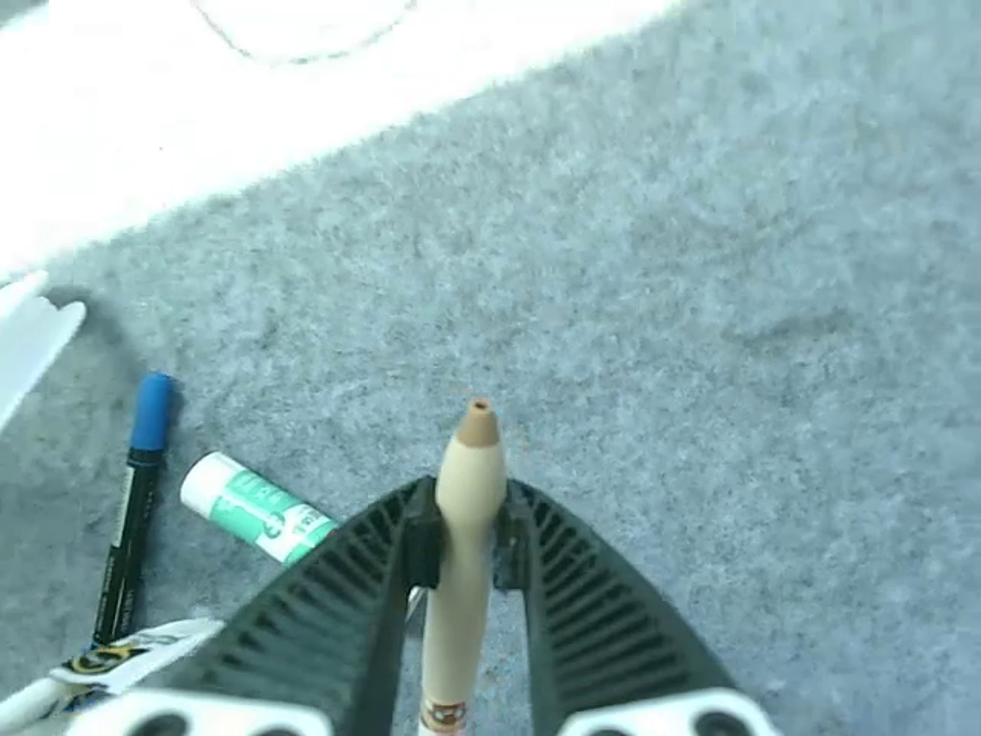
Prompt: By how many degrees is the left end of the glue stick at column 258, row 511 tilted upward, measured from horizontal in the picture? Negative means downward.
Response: 31

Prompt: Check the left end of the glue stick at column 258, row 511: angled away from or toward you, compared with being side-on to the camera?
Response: away from me

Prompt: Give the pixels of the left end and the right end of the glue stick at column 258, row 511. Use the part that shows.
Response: column 190, row 470 and column 324, row 550

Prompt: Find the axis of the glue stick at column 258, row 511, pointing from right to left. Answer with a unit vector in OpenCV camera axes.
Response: [-0.87, -0.45, 0.21]

